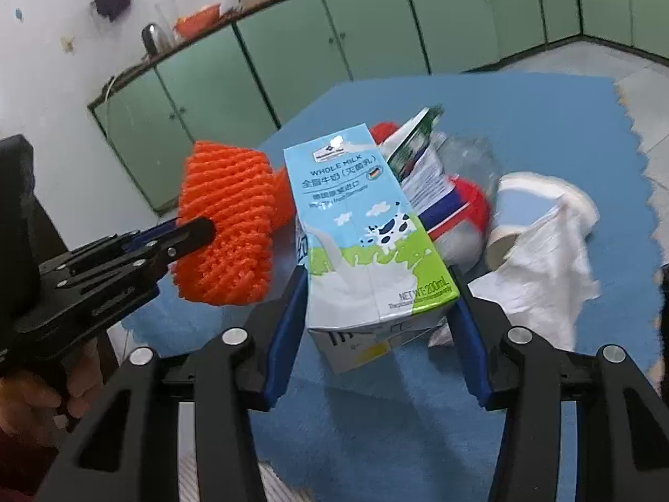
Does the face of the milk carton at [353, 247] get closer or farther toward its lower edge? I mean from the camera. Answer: closer
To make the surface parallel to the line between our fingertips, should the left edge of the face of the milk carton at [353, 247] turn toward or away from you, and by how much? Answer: turn it 8 degrees toward me
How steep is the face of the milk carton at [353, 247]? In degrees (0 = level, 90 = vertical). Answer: 16 degrees
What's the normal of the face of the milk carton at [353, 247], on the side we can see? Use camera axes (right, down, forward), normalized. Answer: x=-0.23, y=-0.50, z=-0.84
